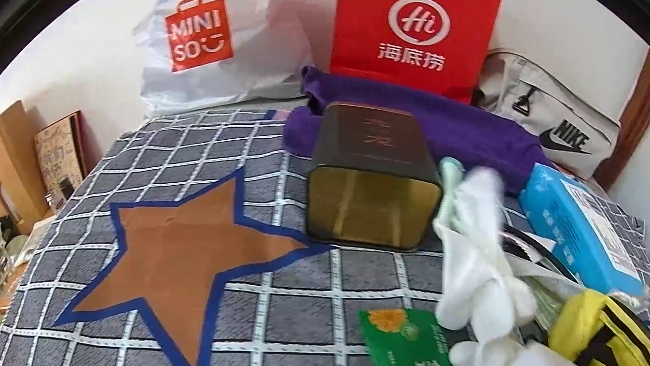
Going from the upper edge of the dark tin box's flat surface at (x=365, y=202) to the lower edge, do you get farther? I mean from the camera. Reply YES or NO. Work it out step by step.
Normal (right, down, forward): [-0.09, 0.57, -0.82]
Result: YES

